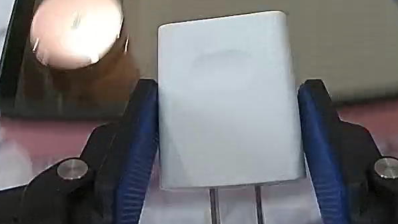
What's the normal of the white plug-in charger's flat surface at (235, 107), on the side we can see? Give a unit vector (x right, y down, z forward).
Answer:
[-0.18, -0.16, -0.97]
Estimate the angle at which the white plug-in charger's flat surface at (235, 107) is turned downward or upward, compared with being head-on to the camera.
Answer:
upward by 10°
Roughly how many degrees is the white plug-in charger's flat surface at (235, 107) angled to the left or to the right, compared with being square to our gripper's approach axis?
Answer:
to the left by 10°
